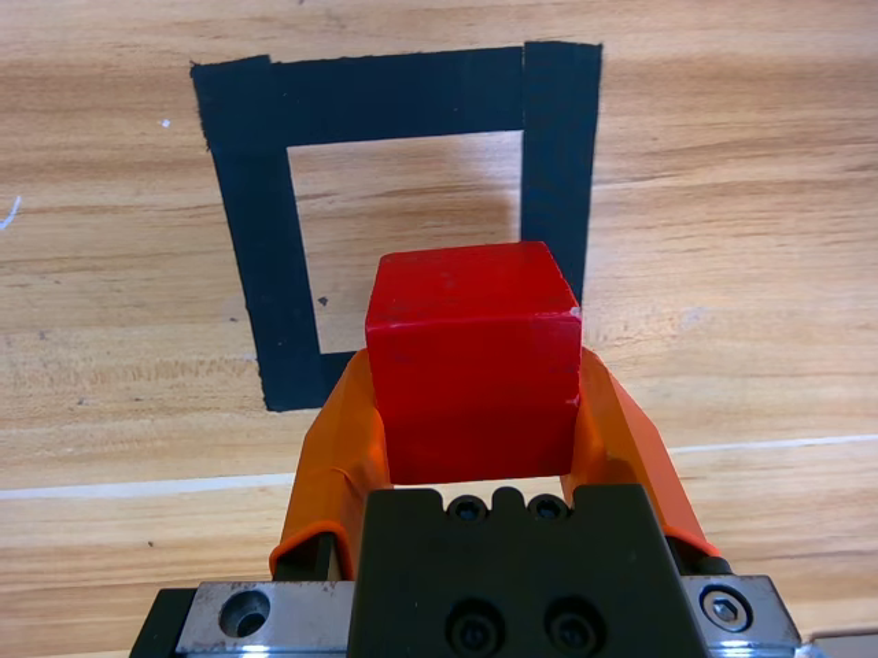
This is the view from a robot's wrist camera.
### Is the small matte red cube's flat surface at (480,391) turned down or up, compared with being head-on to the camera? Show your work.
Normal (right, down, forward): x=0.01, y=0.48, z=-0.88
Result: down

